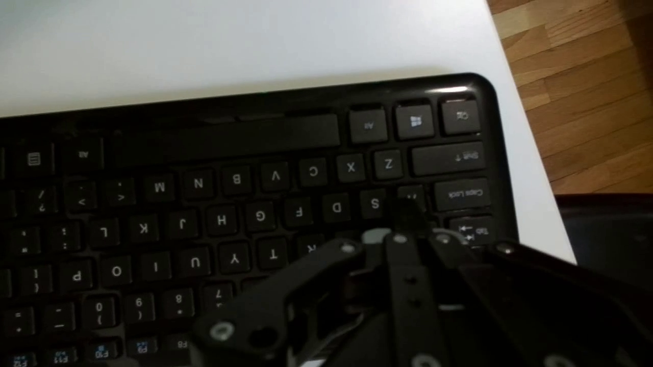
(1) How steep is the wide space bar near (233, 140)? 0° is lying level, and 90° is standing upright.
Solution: 1 degree.
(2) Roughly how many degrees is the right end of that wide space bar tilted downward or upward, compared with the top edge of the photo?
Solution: 6 degrees upward.
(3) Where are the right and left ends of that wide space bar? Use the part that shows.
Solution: (338, 128) and (113, 154)
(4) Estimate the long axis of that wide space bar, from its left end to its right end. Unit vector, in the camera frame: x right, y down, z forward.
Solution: (0.99, -0.11, 0.01)
